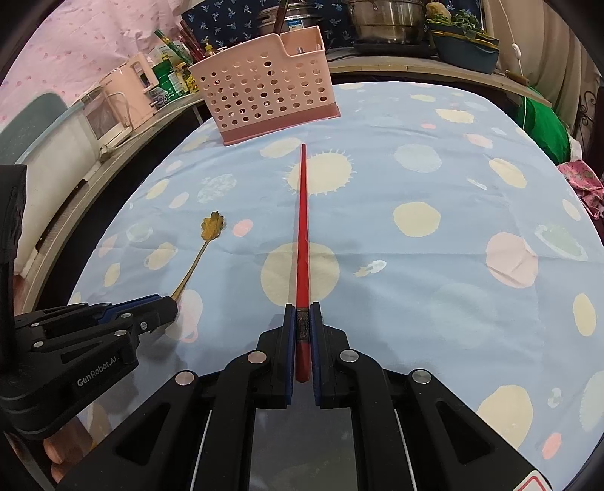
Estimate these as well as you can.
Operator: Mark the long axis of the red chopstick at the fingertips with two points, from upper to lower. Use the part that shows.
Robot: (303, 143) and (303, 382)
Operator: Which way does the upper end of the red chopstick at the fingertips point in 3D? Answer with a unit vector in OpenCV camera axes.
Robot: x=0.00, y=-0.75, z=0.67
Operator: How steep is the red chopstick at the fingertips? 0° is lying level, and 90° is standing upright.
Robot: 3 degrees
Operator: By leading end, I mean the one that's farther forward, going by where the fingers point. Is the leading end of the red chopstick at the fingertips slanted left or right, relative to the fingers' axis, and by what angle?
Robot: 0 degrees
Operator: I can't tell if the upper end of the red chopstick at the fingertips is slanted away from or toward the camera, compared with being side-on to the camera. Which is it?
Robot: away
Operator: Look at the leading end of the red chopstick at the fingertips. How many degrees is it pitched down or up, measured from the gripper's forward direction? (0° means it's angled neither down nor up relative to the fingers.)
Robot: up by 35 degrees
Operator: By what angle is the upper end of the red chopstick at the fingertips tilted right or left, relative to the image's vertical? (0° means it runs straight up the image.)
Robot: 0 degrees
